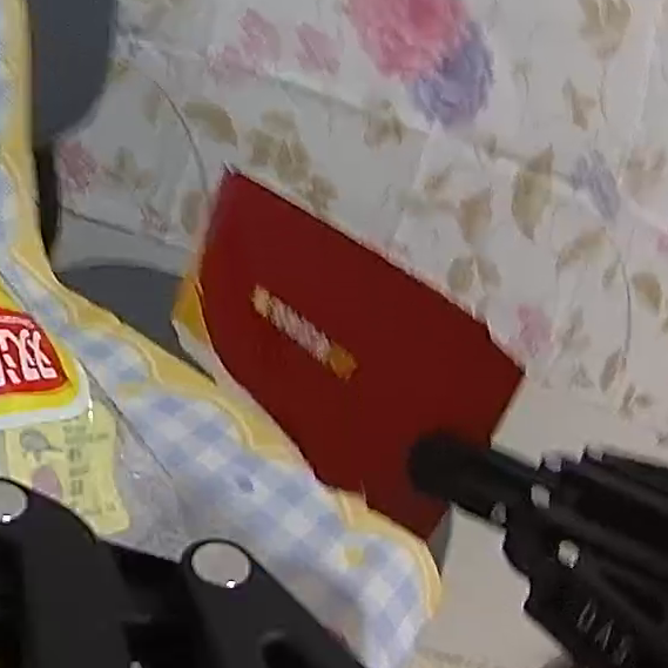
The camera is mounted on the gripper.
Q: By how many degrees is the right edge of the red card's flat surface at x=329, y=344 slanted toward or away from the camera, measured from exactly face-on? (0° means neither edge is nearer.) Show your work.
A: Normal (right, down, forward): (-0.51, 0.08, -0.86)
Result: Toward by 31 degrees
